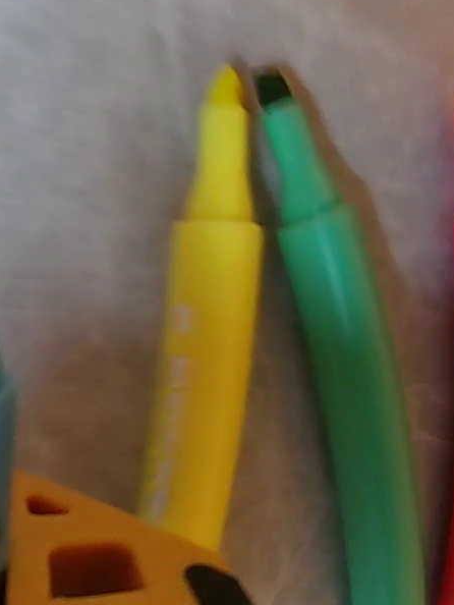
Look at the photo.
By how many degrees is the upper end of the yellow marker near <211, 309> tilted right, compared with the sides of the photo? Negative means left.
6
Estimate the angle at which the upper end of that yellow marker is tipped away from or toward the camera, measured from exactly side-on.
2 degrees away from the camera.
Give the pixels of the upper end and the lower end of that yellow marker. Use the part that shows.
<222, 66> and <173, 545>
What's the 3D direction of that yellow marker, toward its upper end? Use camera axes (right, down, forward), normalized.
(0.07, -1.00, 0.04)
